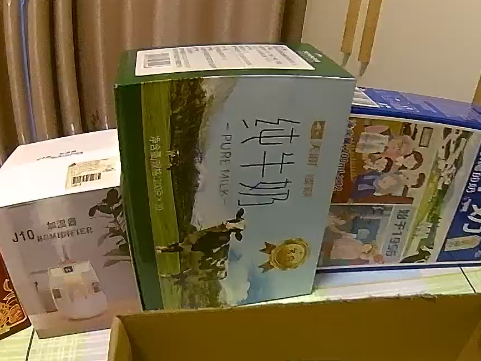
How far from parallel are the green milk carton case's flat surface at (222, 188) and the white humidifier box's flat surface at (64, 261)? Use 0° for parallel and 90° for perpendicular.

1°

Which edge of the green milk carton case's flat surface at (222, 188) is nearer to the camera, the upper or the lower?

The upper edge

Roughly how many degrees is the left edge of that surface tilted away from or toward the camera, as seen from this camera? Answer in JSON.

{"direction": "toward", "degrees": 13}

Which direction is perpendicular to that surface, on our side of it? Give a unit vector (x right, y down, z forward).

x=0.22, y=0.51, z=-0.83

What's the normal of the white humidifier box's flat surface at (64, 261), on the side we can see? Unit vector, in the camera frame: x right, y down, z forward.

x=0.21, y=0.49, z=-0.84

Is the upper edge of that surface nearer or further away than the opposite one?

Nearer

